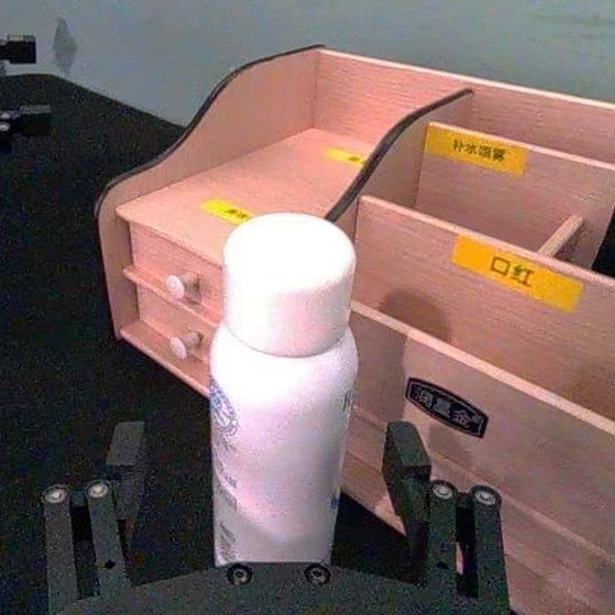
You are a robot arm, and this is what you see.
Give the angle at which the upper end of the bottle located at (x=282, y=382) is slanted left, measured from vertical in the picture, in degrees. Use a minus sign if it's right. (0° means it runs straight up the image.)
-3
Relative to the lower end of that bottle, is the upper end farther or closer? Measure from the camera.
closer
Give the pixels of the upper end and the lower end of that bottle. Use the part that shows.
(x=290, y=213) and (x=272, y=570)
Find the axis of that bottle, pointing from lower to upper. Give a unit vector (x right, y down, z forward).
(0.06, -0.88, -0.48)
